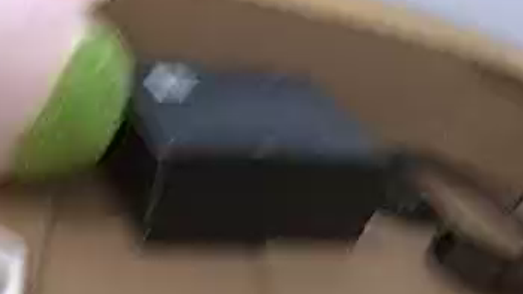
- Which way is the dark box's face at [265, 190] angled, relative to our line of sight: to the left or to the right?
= right
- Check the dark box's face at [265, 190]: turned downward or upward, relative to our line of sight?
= down
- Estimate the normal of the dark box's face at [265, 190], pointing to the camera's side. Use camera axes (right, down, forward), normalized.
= [0.38, 0.43, -0.82]
